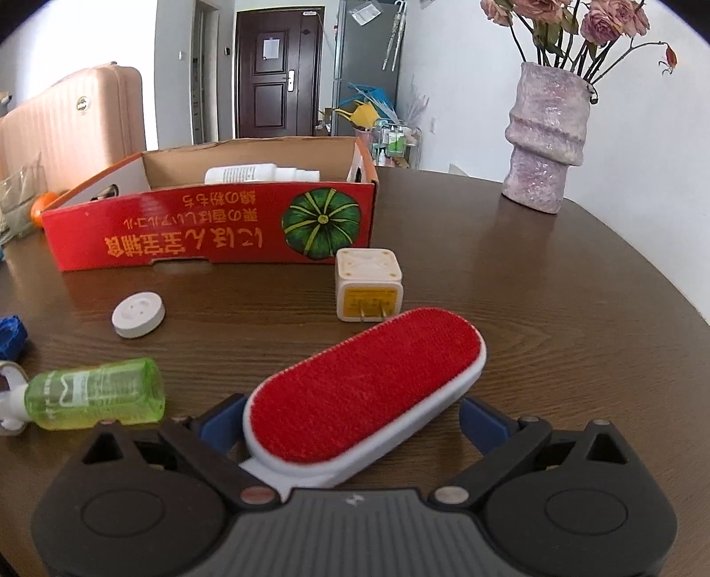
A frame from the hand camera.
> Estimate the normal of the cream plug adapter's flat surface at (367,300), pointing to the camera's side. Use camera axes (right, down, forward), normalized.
[0.06, 0.56, -0.83]
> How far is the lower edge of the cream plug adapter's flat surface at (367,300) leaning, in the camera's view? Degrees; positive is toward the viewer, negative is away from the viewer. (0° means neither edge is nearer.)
-36
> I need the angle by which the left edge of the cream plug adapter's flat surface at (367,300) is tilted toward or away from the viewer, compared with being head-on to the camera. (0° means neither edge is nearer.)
toward the viewer by 6 deg
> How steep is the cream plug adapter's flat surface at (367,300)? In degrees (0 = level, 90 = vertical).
89 deg
